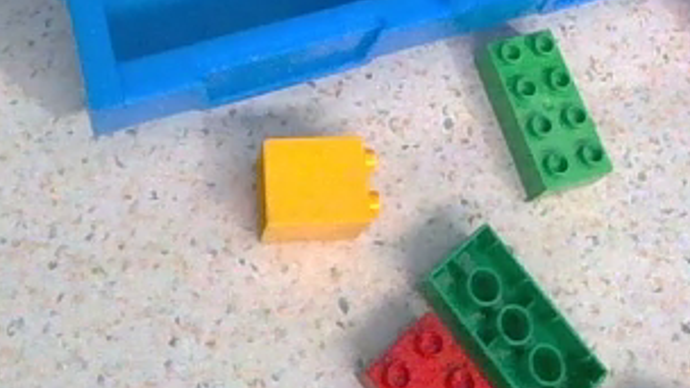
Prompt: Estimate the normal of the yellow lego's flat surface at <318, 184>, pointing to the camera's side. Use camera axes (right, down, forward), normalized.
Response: x=0.15, y=-0.18, z=-0.97

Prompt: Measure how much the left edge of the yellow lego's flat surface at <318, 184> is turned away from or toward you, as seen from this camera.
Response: 8° toward me

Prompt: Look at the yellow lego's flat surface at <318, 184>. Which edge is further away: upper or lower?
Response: the upper edge

